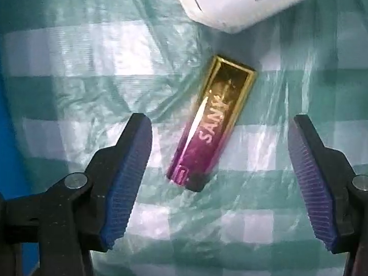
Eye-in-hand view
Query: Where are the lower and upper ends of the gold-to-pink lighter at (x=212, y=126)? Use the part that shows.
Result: (x=184, y=188) and (x=238, y=62)
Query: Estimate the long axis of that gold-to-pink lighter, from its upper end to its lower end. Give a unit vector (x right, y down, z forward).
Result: [-0.33, 0.83, 0.45]
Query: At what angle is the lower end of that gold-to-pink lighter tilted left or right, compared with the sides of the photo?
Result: Left by 23 degrees
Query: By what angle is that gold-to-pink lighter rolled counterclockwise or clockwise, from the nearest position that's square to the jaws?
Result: Clockwise by 21 degrees
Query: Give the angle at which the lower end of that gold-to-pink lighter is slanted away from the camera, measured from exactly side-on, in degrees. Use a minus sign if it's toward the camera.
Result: 24
